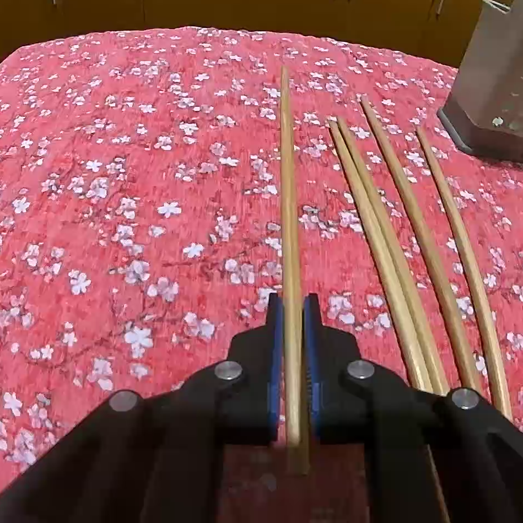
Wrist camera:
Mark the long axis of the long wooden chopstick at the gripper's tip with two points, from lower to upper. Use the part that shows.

(298, 473) and (284, 67)

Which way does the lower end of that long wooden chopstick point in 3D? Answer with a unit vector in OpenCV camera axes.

x=-0.03, y=0.82, z=-0.57

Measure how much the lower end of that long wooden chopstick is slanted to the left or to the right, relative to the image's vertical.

2° to the right

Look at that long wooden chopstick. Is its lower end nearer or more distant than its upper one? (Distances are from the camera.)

Nearer

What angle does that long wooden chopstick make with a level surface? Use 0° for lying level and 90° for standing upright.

3°

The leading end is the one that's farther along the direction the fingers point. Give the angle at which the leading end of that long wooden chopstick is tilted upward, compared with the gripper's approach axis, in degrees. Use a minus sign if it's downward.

33

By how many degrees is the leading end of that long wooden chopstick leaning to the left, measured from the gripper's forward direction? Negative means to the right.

2

